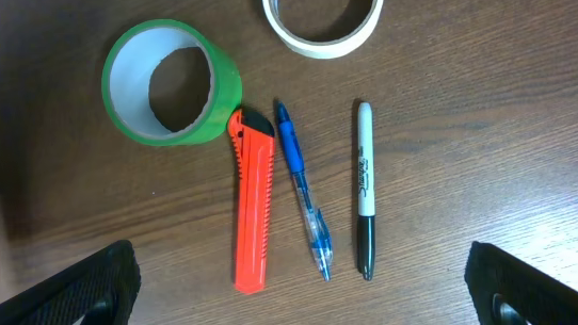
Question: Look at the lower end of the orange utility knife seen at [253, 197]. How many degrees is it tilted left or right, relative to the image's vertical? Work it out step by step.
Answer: Ends: lower [252, 293]; upper [253, 109]
Result: 0 deg

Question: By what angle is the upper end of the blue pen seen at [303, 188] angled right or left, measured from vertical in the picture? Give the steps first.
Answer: Ends: upper [277, 103]; lower [331, 279]
Result: Left by 17 deg

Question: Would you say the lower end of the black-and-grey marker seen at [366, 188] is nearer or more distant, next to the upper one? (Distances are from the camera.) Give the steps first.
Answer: Ends: lower [367, 279]; upper [364, 102]
Axis, upper to lower (right, down, forward): [0.01, 1.00, 0.07]
Result: More distant

